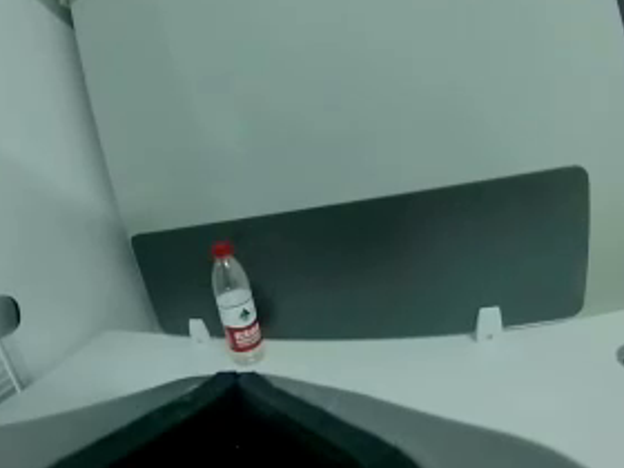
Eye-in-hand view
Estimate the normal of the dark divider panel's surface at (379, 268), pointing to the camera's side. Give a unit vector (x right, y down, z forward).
[-0.22, 0.32, -0.92]
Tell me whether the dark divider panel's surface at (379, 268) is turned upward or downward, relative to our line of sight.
down
